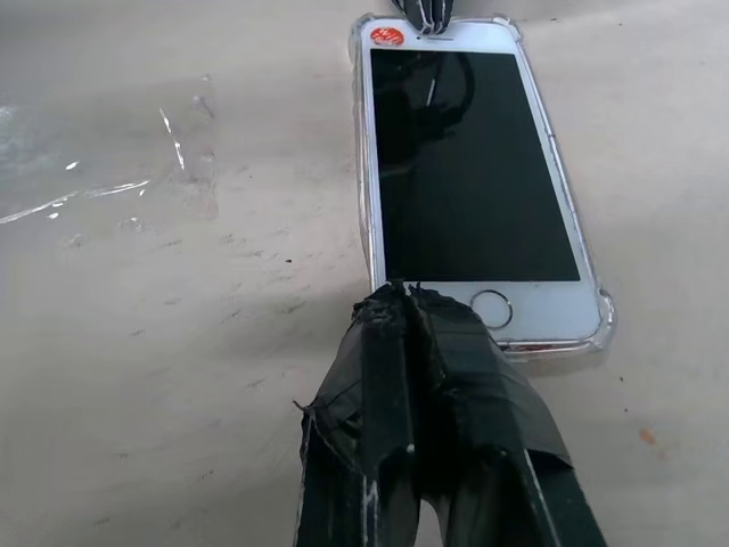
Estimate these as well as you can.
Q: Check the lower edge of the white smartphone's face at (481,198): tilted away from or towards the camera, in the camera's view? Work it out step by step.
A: Normal (right, down, forward): (0.06, -0.41, -0.91)
Result: towards the camera
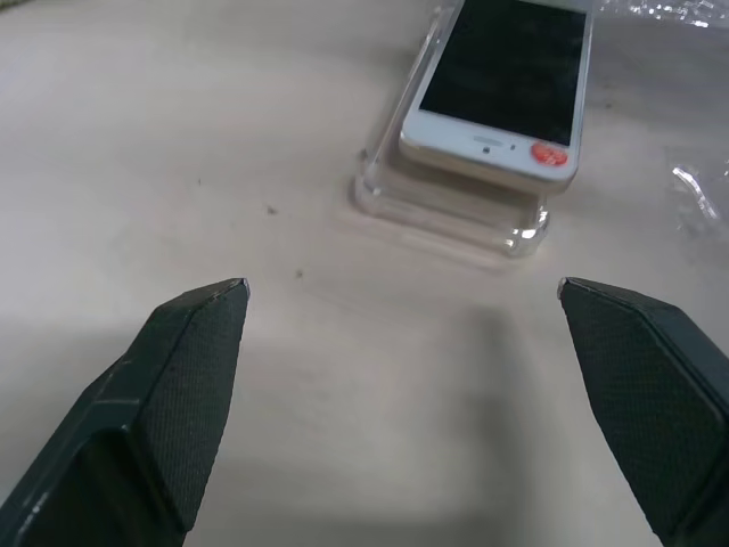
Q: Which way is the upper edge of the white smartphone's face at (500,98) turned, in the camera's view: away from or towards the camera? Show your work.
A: Normal (right, down, forward): (0.02, -0.53, -0.85)
Result: away from the camera
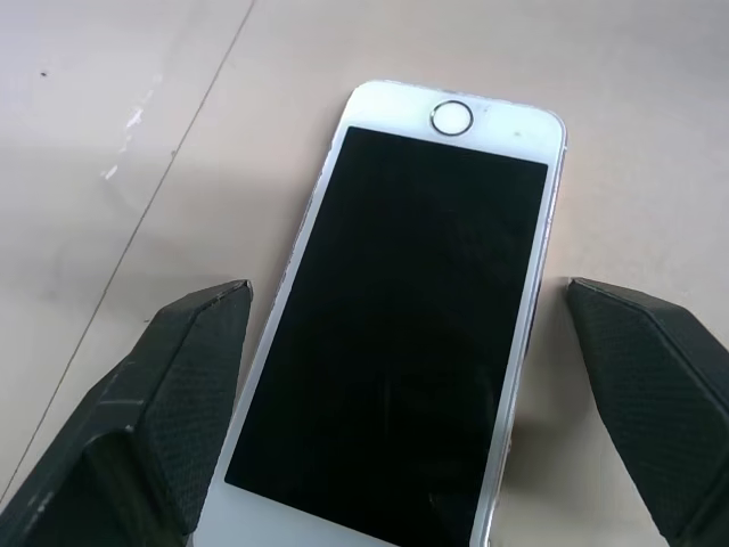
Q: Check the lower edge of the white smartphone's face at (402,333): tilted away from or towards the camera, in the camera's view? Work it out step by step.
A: Normal (right, down, forward): (-0.14, -0.32, -0.94)
Result: towards the camera
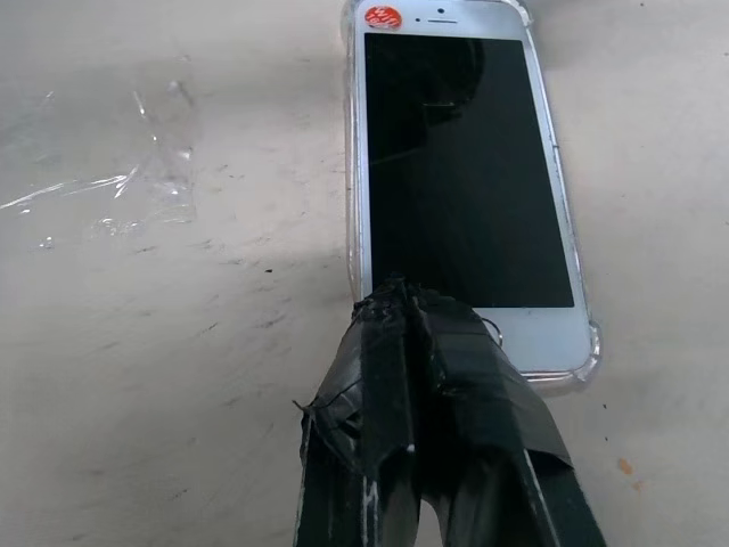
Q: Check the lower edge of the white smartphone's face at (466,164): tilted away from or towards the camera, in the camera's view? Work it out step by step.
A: Normal (right, down, forward): (0.07, -0.30, -0.95)
Result: towards the camera
